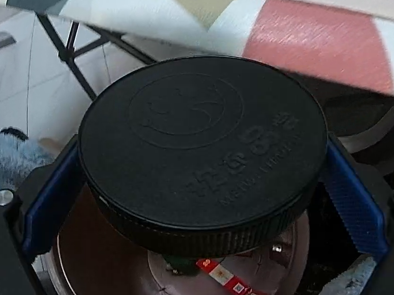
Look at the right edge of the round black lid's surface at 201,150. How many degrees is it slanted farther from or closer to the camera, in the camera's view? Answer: 2° closer.
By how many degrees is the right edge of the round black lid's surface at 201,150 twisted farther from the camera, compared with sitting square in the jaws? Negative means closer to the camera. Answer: -2
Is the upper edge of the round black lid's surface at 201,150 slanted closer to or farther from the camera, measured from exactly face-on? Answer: Farther.
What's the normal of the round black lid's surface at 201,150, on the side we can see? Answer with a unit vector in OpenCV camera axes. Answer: [-0.04, -0.60, -0.80]
